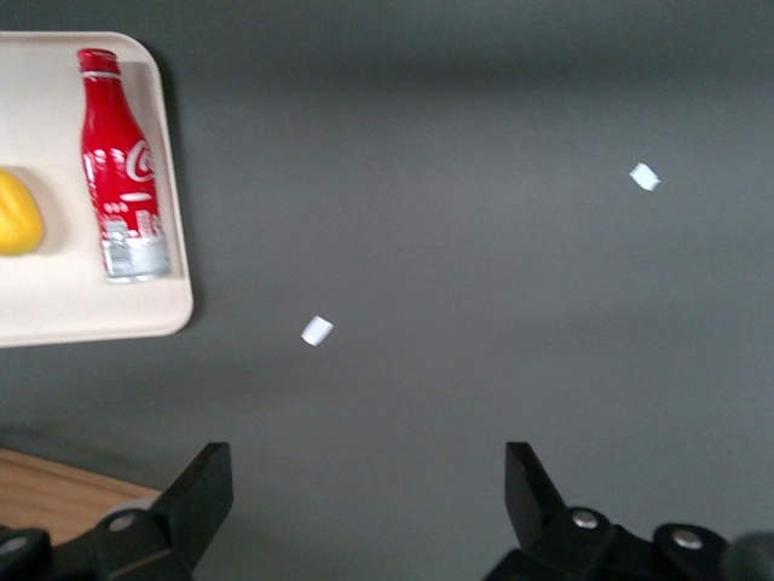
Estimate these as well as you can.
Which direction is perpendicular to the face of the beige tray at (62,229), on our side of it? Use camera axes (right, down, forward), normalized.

(0.09, 0.23, -0.97)

